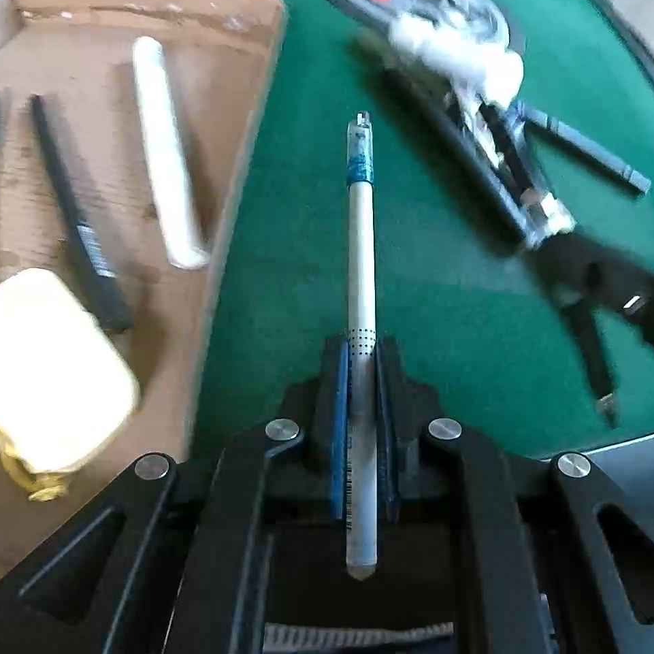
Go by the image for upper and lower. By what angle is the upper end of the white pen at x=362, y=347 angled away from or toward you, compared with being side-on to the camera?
23 degrees away from me

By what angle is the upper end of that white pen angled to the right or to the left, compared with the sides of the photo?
0 degrees

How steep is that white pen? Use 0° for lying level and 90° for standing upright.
2 degrees

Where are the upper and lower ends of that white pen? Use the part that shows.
x=360, y=112 and x=363, y=579

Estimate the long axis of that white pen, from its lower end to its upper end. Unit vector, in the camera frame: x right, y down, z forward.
x=0.03, y=-0.94, z=0.33

